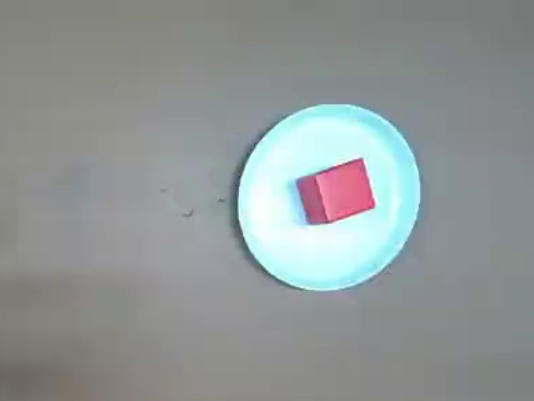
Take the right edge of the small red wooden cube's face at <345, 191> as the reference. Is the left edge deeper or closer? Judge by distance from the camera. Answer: Closer
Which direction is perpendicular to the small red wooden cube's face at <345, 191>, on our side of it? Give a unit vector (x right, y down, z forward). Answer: x=0.30, y=-0.06, z=-0.95
